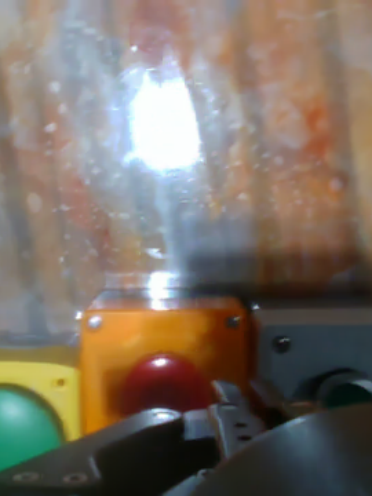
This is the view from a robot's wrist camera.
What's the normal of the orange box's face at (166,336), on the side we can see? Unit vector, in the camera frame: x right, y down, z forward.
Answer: x=0.00, y=0.01, z=-1.00
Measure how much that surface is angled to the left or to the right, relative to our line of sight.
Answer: 2° to the left.
